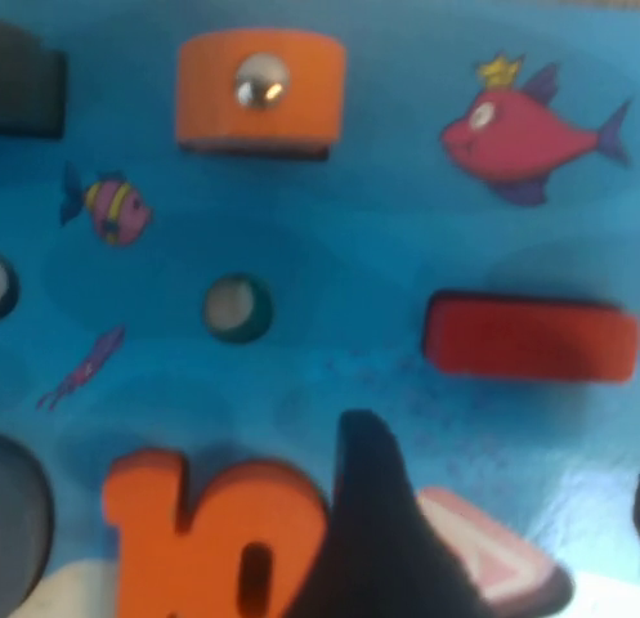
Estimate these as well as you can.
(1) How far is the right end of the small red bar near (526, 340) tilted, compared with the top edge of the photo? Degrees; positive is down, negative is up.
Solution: 5
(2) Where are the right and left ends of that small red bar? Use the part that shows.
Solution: (637, 349) and (425, 331)
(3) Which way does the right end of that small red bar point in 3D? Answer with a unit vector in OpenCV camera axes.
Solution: (1.00, 0.08, 0.05)
